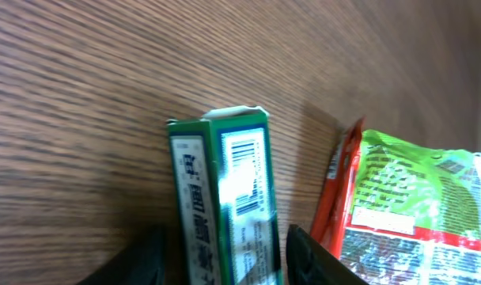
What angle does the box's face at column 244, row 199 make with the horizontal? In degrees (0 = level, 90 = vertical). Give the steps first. Normal (right, down, forward): [0.61, 0.02, -0.79]
Up: [0.66, 0.00, -0.75]
Result: 4°.
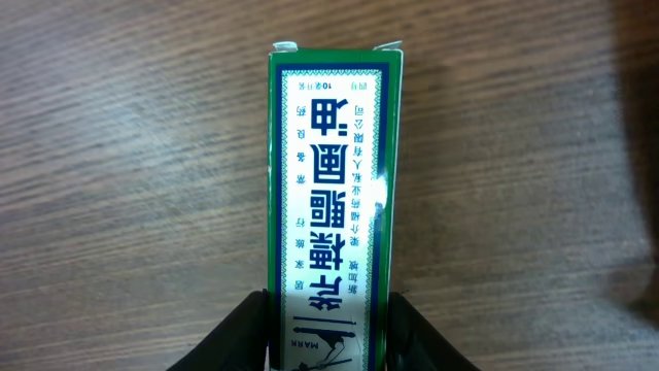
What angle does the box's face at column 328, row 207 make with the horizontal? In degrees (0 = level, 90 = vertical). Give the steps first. Normal (right, down, forward): [-0.08, 0.10, -0.99]
Up: [-0.12, 0.13, -0.98]
Result: 3°.
